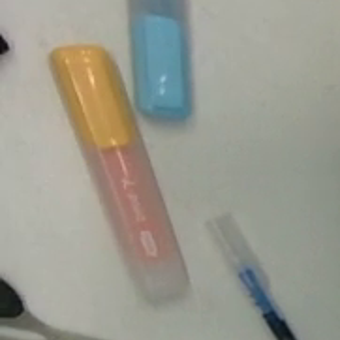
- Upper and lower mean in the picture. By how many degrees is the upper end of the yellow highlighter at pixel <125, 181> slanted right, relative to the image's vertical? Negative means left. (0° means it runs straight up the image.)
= -20
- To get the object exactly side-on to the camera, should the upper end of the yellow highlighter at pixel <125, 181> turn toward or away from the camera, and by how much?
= turn it away from the camera by 4°
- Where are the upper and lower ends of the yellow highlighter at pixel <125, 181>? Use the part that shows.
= <76, 46> and <167, 300>
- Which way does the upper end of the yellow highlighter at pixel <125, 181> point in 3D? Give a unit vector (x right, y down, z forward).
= [-0.23, -0.97, -0.07]
